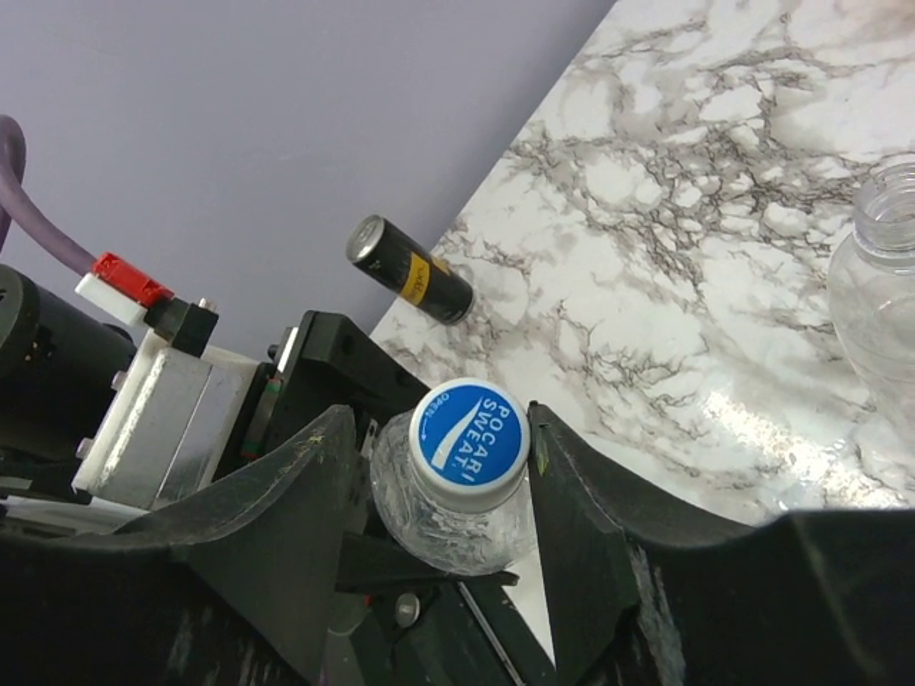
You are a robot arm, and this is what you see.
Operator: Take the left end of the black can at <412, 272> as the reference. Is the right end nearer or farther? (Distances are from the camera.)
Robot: farther
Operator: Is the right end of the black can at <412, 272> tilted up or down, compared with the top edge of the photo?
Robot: down
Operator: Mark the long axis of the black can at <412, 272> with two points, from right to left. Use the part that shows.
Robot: <466, 314> and <355, 229>
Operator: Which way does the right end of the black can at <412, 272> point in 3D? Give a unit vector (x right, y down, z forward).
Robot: [0.63, 0.43, 0.64]
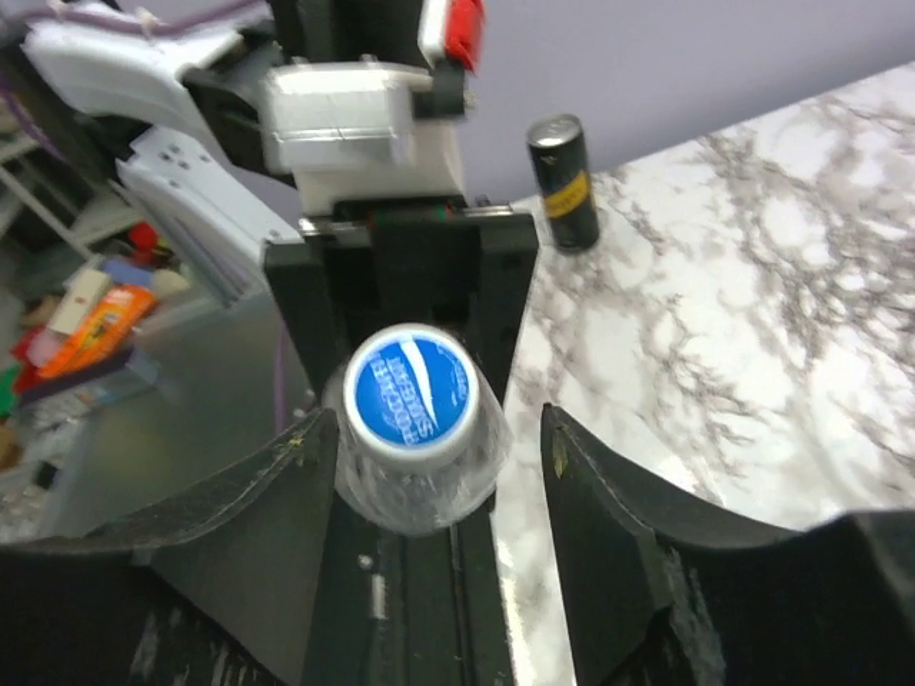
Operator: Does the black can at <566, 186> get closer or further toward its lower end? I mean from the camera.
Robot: further
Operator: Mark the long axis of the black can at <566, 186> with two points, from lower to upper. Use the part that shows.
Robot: <582, 251> and <549, 118>
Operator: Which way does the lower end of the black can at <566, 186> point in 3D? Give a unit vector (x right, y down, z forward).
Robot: [0.34, 0.62, 0.71]
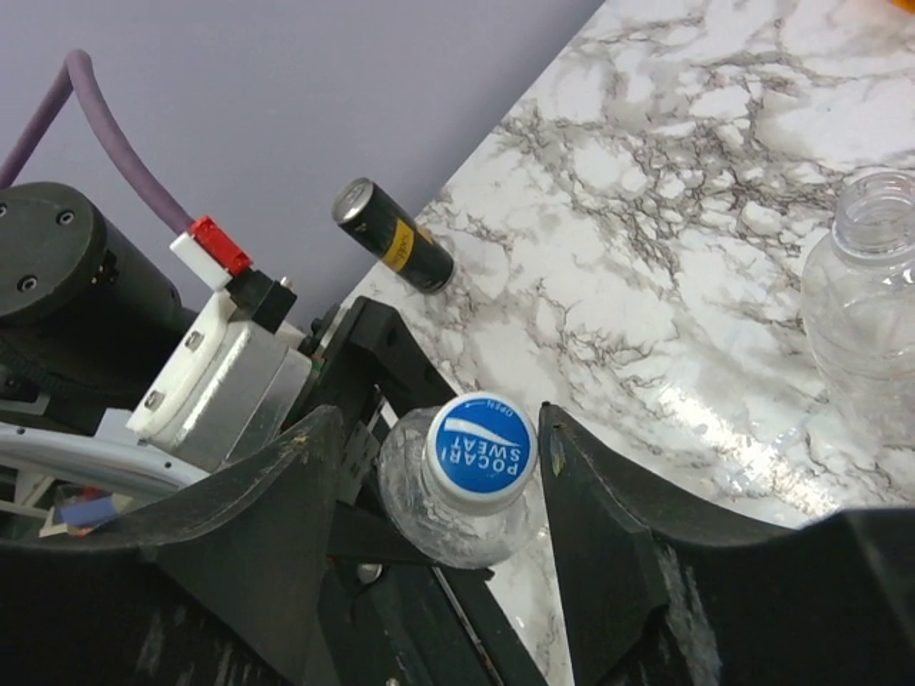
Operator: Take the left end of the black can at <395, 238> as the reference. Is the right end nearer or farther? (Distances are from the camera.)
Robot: farther
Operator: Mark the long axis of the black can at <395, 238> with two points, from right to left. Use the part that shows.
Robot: <444, 285> and <344, 188>
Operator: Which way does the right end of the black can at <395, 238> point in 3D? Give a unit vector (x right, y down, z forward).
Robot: [0.54, 0.47, 0.70]
